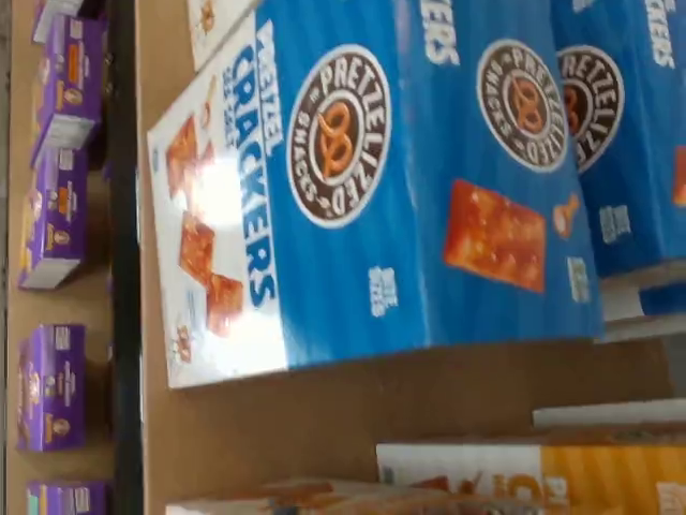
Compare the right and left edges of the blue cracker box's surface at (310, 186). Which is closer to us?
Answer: The right edge
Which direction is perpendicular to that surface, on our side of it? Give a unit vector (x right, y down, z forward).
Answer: (-0.82, -0.04, -0.57)
